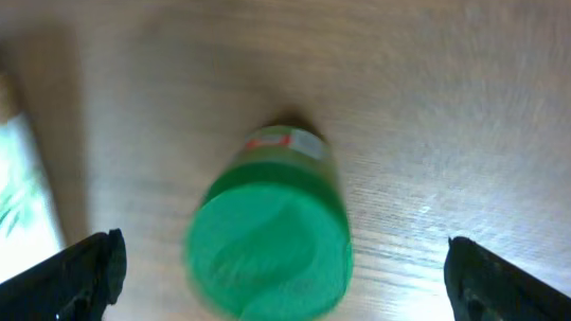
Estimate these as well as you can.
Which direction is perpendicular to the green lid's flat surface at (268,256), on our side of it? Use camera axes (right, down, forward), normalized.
(-0.07, 0.26, -0.96)
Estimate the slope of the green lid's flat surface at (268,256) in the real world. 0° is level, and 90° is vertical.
6°
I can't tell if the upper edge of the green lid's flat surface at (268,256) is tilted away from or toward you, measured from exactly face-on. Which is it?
Toward
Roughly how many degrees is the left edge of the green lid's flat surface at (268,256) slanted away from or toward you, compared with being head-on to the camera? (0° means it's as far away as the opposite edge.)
8° away
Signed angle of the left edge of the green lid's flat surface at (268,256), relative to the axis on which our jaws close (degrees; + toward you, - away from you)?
-5
